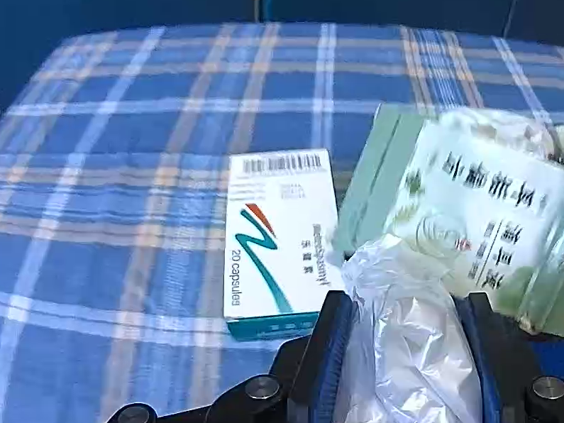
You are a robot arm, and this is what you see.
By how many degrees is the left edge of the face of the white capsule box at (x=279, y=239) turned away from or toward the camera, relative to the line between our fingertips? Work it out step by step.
Normal (right, down, forward): (-0.09, -0.65, -0.75)
Line between the fingertips: (0.96, 0.01, -0.28)
Result: Toward by 7°.

